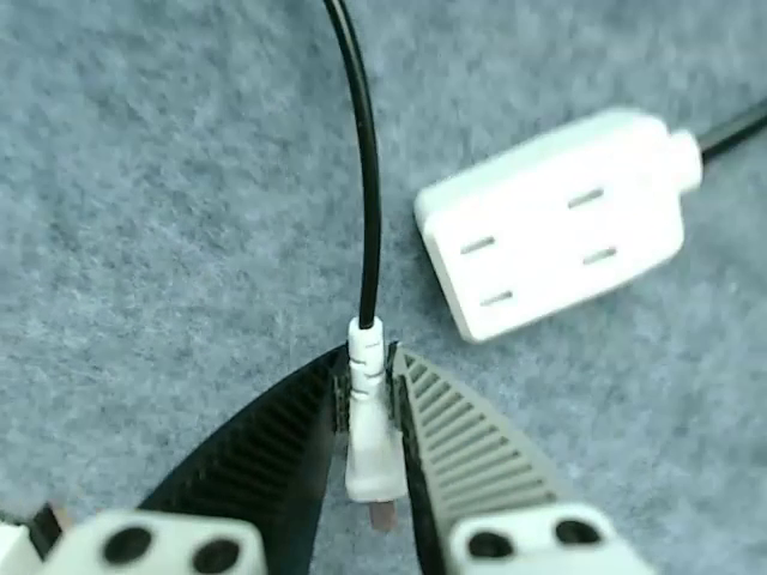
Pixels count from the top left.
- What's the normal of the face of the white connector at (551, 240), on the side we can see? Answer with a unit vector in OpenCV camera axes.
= (0.04, 0.39, -0.92)
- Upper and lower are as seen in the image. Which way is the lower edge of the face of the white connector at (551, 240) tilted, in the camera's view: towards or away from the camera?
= away
